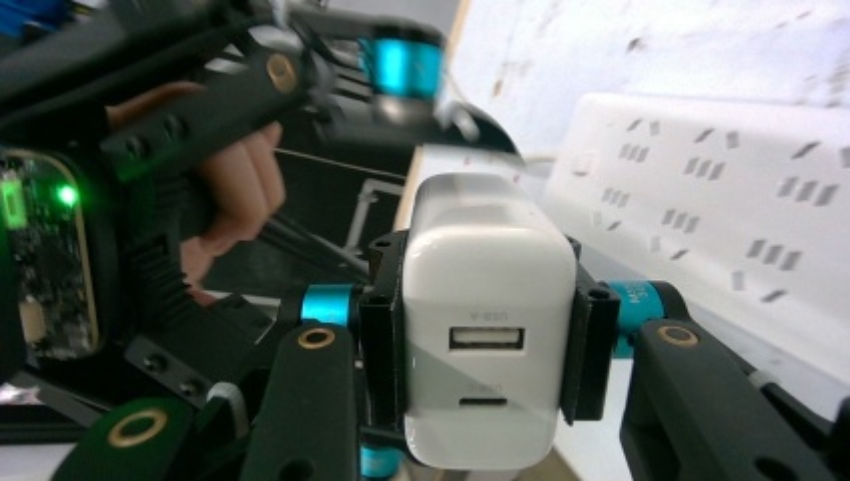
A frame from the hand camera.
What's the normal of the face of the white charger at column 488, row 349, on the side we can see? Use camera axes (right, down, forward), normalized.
x=0.00, y=0.28, z=-0.96
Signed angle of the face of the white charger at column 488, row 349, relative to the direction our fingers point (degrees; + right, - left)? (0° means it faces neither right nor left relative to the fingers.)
0
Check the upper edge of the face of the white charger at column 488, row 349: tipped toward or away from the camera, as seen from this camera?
Toward.
